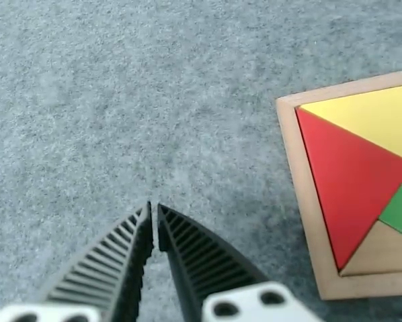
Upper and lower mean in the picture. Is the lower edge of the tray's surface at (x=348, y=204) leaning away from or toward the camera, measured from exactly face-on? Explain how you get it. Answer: Normal (right, down, forward): (-0.31, -0.38, -0.87)
Result: Toward.
